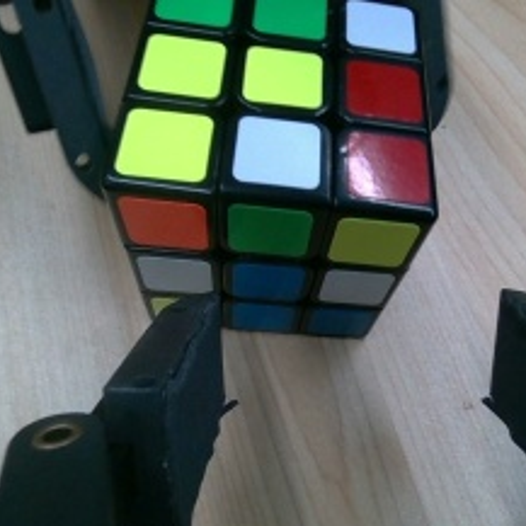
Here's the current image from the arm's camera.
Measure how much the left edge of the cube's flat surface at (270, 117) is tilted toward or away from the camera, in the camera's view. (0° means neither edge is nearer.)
6° toward the camera
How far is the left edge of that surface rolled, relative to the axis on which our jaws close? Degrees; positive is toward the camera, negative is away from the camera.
7
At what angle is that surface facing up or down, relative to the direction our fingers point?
42° up
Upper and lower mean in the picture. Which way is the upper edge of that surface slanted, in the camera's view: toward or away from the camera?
away from the camera
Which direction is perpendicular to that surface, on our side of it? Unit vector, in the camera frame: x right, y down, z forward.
[0.05, -0.45, -0.89]
